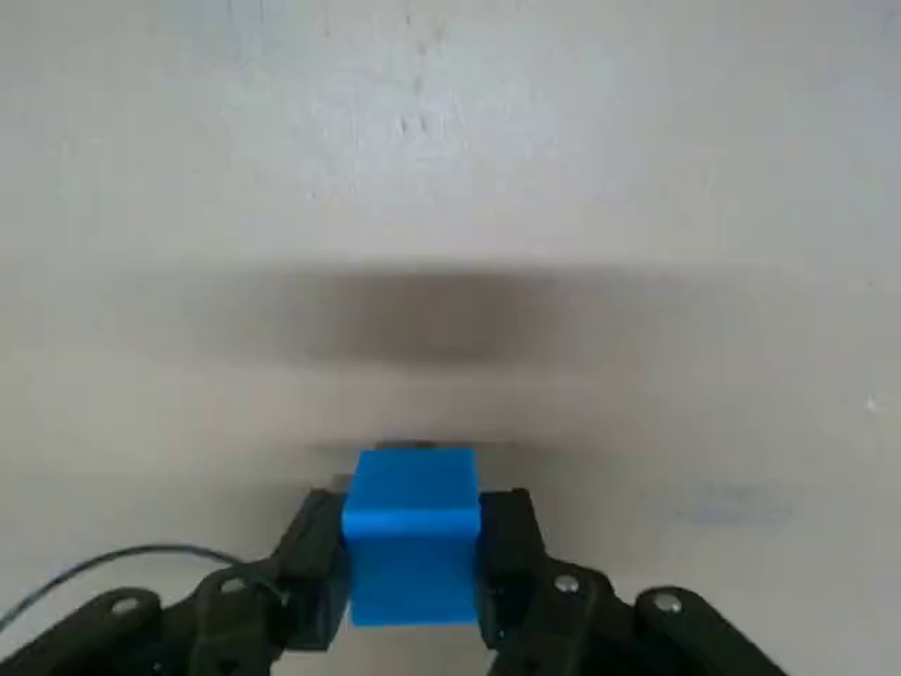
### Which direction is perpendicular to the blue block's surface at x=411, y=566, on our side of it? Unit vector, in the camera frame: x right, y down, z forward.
[0.03, 0.30, -0.95]

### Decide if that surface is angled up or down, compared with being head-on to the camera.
Down

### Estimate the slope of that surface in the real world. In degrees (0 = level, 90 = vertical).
4°

